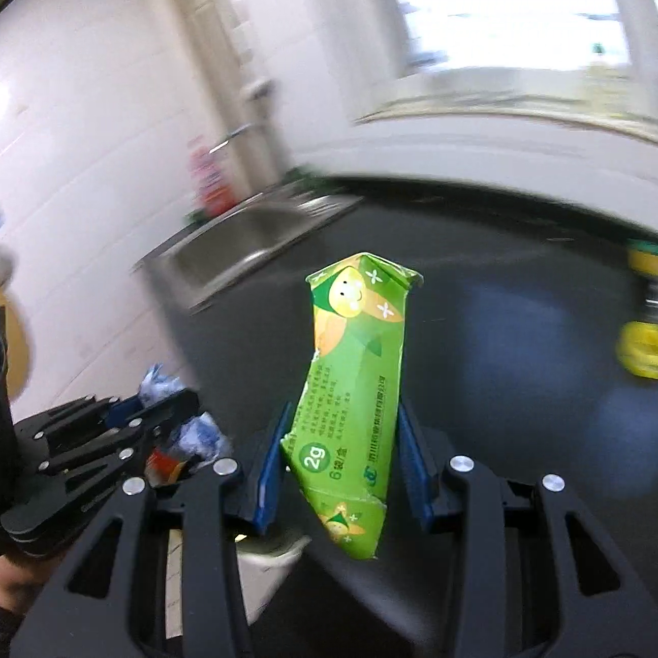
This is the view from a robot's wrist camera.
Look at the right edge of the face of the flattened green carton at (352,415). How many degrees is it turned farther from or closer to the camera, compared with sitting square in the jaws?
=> Farther from the camera by 14°
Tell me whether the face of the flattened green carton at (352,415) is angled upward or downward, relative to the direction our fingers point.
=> Upward
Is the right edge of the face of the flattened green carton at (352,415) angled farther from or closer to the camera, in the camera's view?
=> Farther from the camera
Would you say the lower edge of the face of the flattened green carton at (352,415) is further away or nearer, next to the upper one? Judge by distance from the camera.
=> Nearer
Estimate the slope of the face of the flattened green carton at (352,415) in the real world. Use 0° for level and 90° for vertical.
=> 36°
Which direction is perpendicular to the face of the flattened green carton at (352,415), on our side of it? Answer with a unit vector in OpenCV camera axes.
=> [0.21, -0.45, -0.87]
